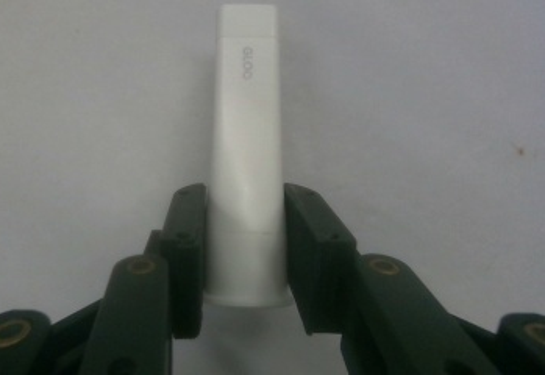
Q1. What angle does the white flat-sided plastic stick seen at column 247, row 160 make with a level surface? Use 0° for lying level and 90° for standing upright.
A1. 2°

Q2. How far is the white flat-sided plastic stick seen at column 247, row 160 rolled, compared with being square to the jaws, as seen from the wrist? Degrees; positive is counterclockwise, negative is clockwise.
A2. -2

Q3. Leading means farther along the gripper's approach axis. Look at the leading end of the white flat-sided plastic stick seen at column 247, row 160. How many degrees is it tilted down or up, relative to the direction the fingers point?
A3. 61° up

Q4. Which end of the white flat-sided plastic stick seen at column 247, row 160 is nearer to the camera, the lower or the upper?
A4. Lower

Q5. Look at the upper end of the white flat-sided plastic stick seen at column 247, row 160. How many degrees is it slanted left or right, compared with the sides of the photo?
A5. 1° right

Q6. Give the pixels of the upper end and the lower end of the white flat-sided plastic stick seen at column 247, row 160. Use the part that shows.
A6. column 248, row 4 and column 245, row 305

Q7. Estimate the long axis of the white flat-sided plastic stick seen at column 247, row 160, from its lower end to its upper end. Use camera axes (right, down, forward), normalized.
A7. x=0.00, y=-0.98, z=0.19

